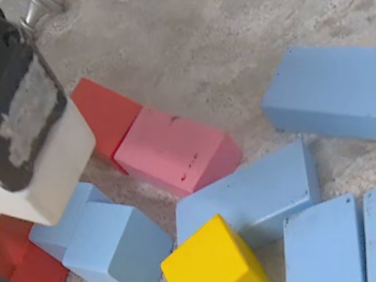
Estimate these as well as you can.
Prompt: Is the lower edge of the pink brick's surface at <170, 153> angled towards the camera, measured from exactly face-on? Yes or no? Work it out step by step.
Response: Normal (right, down, forward): x=-0.56, y=-0.54, z=-0.63
Result: yes

